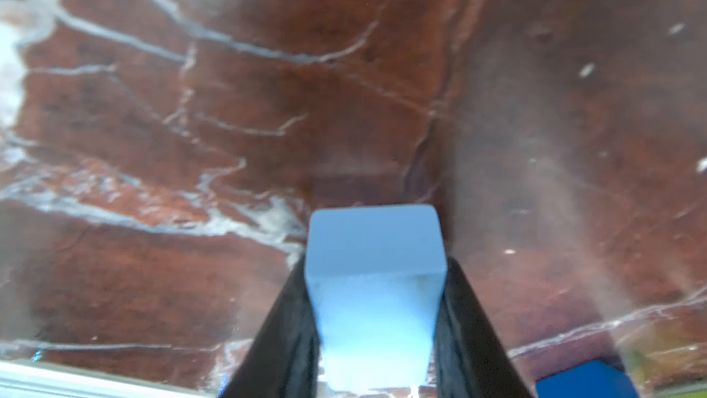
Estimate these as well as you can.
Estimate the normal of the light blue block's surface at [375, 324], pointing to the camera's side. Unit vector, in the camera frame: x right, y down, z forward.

(0.00, 0.80, -0.60)

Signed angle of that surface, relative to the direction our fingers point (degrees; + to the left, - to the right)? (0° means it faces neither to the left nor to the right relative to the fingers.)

-3

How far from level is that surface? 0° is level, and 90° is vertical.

0 degrees

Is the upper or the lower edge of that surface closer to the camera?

upper

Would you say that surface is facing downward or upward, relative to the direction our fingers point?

down

